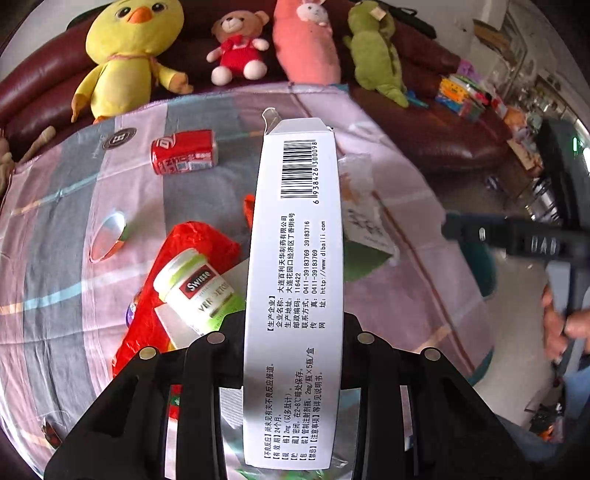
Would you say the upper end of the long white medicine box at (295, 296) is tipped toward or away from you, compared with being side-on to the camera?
Away.
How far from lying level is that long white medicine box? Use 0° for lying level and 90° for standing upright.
12 degrees.
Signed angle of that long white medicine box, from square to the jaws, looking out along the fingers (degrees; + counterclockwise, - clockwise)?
-1
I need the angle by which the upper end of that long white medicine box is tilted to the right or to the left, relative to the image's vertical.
Right by 1 degree.
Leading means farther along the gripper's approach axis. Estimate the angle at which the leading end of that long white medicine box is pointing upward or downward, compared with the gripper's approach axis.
Up by 56 degrees.
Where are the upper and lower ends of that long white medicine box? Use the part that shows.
(296, 117) and (290, 470)
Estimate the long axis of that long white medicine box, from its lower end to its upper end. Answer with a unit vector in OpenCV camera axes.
[0.01, -0.94, 0.33]
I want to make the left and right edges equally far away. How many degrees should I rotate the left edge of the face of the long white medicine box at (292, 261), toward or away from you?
Turn it toward me by 4 degrees.
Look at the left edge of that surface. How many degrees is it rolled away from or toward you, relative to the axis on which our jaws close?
Away by 6 degrees.
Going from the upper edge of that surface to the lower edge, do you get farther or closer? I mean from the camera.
Closer.
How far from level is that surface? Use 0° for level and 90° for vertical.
18 degrees.
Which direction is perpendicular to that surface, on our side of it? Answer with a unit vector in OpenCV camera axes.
[-0.06, -0.31, -0.95]
